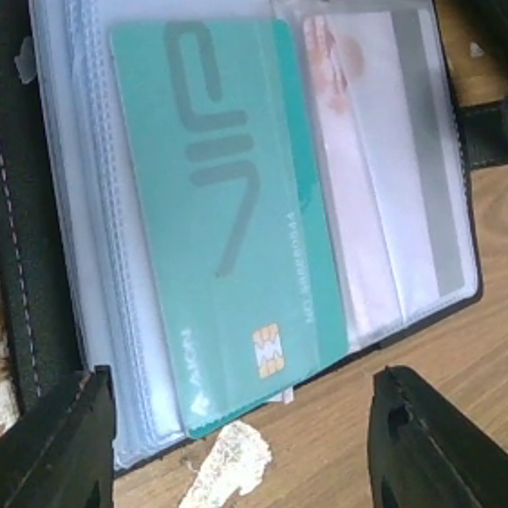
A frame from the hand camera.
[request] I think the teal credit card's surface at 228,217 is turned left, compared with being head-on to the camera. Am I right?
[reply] no
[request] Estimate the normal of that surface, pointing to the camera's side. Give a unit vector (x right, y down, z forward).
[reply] [0.69, -0.02, -0.72]
